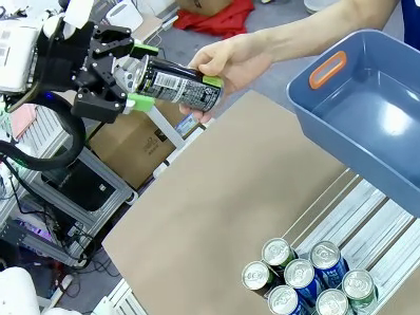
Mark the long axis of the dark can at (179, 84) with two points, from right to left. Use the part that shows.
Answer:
(220, 98) and (137, 72)
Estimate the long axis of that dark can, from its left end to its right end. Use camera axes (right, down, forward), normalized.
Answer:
(0.84, 0.20, 0.50)
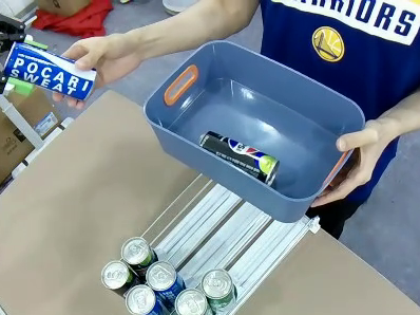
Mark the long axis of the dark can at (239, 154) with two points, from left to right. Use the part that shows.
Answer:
(201, 137) and (277, 173)
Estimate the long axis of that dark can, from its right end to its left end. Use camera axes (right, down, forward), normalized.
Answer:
(-0.85, -0.41, 0.34)
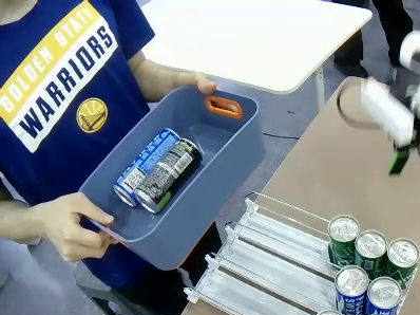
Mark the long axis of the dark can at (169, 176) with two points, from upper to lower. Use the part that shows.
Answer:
(194, 145) and (145, 207)
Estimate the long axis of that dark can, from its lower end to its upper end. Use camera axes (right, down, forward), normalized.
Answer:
(0.57, -0.71, 0.42)
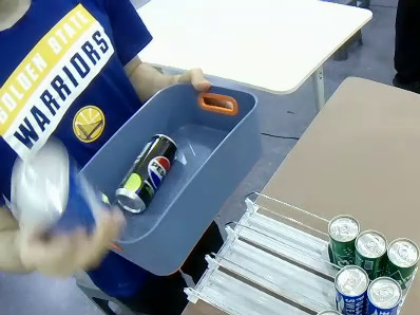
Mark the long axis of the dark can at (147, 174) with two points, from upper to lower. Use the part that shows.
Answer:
(170, 138) and (126, 210)
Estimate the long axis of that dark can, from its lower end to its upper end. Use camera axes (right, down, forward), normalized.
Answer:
(0.43, -0.75, 0.49)
